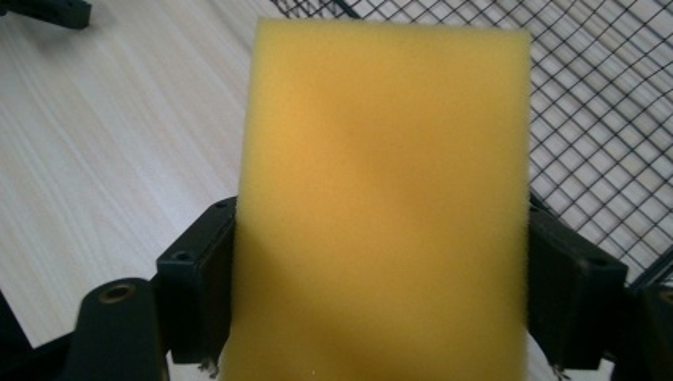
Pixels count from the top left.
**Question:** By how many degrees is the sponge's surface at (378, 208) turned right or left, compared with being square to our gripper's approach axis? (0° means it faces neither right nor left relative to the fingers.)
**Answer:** 2 degrees left

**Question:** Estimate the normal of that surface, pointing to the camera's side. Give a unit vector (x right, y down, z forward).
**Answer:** (-0.03, -0.04, -1.00)

